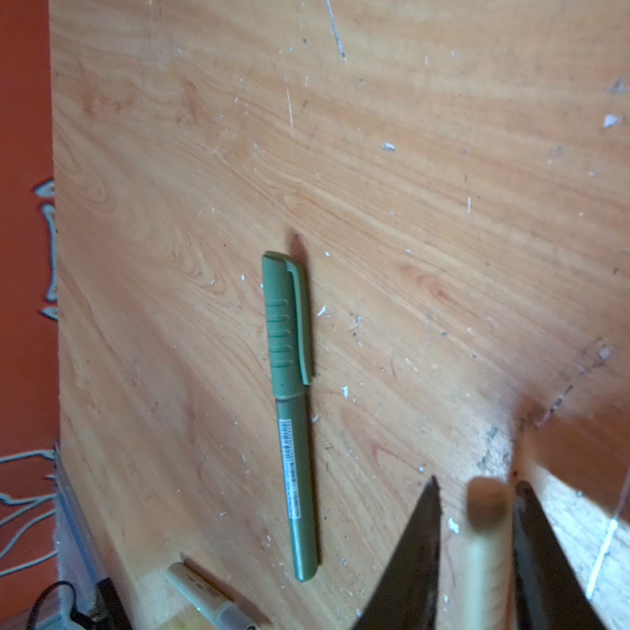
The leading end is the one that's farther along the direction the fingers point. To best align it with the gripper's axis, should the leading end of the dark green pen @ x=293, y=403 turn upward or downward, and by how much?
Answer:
turn it 69° down
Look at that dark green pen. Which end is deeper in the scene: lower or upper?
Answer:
lower
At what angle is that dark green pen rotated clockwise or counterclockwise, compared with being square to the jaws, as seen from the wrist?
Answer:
0°
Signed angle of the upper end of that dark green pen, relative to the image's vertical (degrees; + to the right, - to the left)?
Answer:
-3
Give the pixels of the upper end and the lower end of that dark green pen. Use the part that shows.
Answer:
x=284, y=251 and x=303, y=581
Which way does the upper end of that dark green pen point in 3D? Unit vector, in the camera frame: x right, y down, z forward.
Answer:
[-0.06, -0.99, -0.14]
